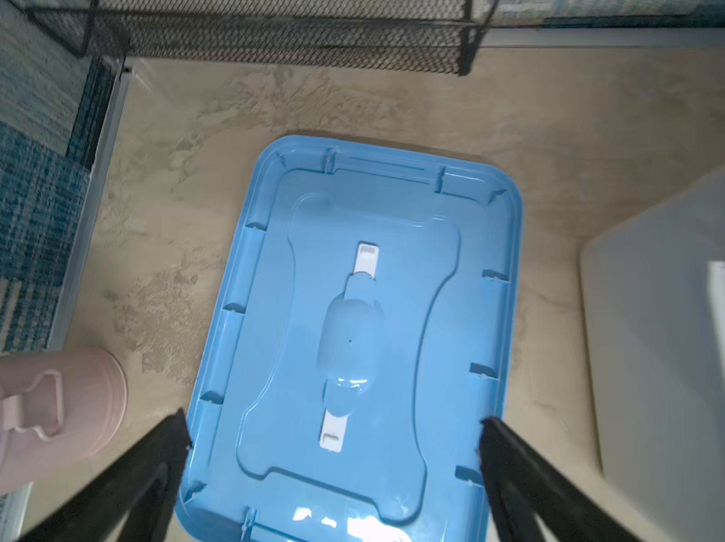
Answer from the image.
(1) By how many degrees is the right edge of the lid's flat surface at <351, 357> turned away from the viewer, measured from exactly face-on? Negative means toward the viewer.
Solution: -3
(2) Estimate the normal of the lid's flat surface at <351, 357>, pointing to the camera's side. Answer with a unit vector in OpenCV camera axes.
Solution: x=-0.02, y=-0.17, z=-0.99
